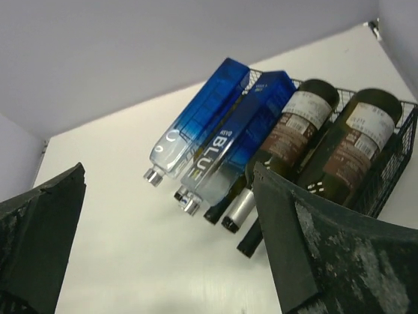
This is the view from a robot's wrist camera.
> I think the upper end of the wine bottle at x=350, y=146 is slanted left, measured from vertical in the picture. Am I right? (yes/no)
No
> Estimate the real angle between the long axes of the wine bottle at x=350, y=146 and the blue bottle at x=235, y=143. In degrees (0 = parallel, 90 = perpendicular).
1 degree
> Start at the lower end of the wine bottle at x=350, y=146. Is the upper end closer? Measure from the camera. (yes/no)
No
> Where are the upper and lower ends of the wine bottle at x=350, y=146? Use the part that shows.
x=384, y=91 and x=319, y=198
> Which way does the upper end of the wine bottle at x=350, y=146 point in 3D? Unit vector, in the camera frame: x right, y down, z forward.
[0.58, -0.78, 0.22]
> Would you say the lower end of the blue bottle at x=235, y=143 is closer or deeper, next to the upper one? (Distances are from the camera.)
Closer
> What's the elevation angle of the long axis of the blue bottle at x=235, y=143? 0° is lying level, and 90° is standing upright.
1 degree
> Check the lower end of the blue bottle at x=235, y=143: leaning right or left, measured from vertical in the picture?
Left
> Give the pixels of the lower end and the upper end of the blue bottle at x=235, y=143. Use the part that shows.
x=184, y=210 and x=287, y=73
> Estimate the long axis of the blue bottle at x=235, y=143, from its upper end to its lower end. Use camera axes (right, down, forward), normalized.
[-0.59, 0.77, -0.23]
